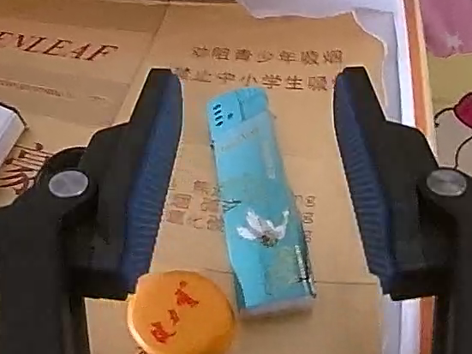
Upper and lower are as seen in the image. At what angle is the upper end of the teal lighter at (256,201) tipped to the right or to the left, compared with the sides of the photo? 11 degrees left
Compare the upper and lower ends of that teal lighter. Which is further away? upper
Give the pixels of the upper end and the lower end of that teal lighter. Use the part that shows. (236,89) and (279,312)
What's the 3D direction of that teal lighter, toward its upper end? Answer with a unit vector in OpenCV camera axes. (-0.13, -0.86, 0.49)
